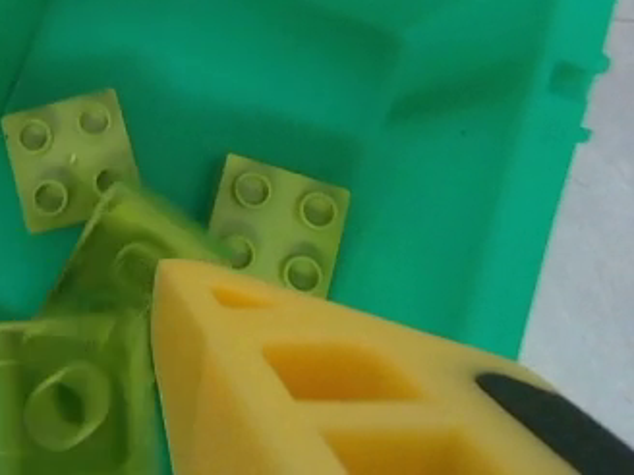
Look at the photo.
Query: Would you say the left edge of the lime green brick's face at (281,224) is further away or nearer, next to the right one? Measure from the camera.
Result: nearer
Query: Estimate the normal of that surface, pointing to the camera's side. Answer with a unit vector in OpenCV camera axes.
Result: (0.32, 0.03, -0.95)
